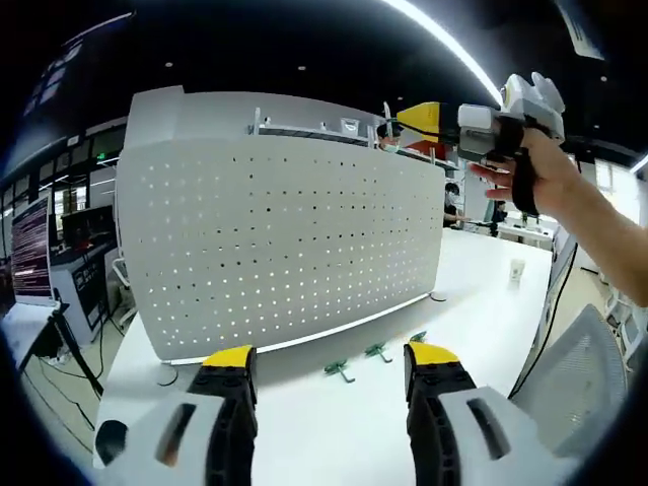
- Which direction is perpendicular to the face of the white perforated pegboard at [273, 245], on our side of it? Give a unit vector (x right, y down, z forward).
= [0.46, 0.20, -0.86]
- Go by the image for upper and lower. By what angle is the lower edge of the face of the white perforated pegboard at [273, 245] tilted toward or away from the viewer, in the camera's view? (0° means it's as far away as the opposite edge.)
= 12 degrees away from the viewer
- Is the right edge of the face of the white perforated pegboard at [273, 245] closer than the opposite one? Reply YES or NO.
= NO
